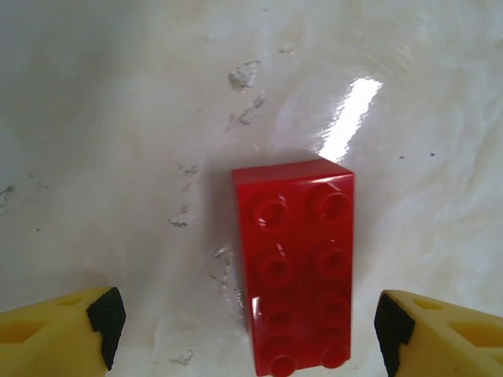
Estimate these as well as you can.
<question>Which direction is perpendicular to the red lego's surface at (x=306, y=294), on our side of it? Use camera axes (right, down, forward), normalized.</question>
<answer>(0.13, 0.26, -0.96)</answer>
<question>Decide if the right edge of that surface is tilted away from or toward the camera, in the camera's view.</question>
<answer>away from the camera</answer>
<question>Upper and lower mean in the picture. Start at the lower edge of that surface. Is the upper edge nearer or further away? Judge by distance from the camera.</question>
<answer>nearer</answer>
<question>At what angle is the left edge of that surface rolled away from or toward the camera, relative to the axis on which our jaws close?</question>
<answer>toward the camera by 7°</answer>
